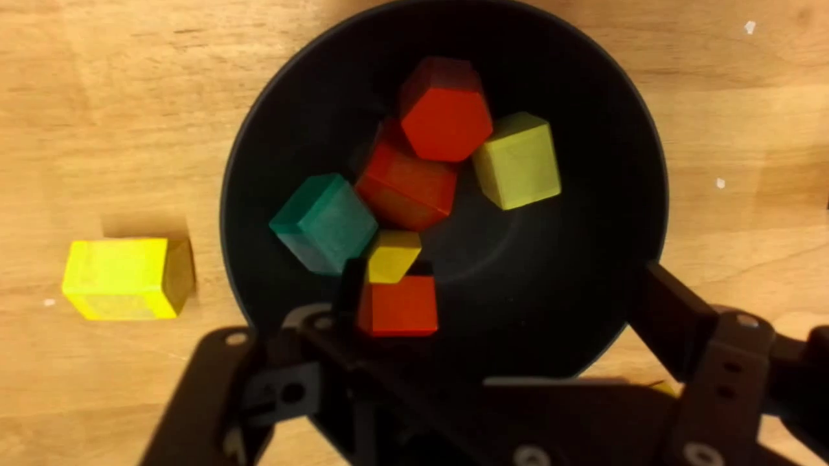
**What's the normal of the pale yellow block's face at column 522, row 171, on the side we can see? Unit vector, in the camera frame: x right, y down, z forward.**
(-0.11, 0.20, -0.97)

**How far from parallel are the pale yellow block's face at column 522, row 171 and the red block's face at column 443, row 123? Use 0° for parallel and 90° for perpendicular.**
34 deg

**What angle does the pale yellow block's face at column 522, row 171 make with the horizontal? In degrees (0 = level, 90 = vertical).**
13 deg

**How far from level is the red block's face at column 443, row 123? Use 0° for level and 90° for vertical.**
26 deg

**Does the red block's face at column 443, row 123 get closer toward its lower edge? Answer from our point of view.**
no

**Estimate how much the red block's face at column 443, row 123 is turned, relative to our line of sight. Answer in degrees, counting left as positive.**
-6

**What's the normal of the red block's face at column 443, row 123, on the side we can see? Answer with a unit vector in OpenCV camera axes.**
(0.04, 0.70, -0.71)

